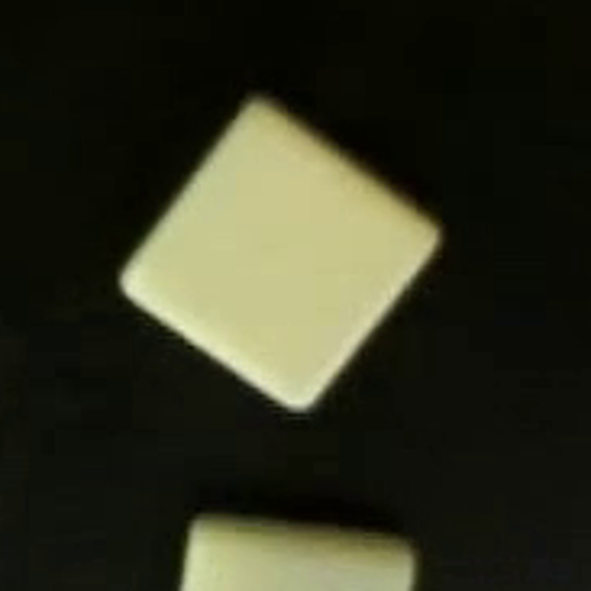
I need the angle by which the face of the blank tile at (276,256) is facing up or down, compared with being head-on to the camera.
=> down by 14°
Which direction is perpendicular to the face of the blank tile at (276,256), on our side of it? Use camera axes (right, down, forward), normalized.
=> (0.07, 0.26, -0.96)
